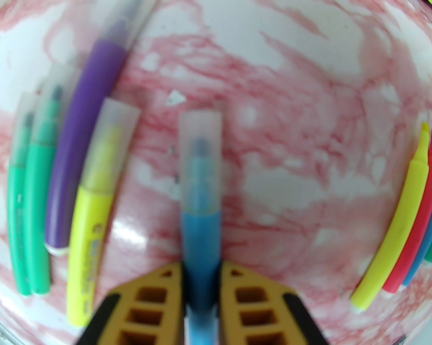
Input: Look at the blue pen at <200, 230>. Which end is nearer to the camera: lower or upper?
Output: Upper.
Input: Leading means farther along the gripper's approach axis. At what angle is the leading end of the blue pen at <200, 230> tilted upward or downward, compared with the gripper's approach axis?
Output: Up by 68 degrees.
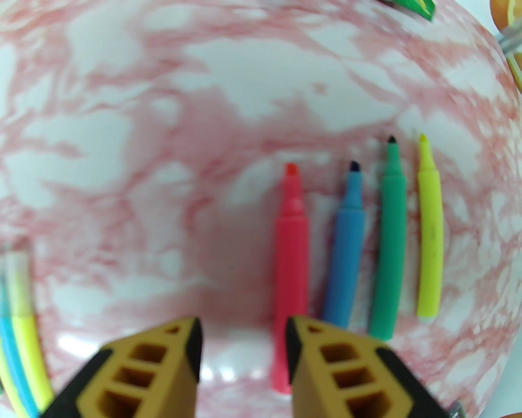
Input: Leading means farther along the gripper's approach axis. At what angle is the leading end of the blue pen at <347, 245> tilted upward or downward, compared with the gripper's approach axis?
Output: Up by 53 degrees.
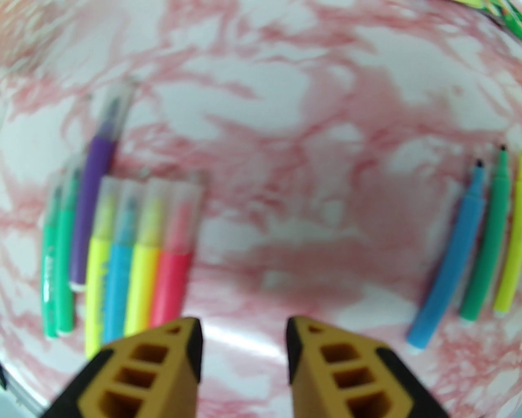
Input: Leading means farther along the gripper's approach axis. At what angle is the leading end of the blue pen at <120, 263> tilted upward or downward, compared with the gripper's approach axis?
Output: Up by 60 degrees.
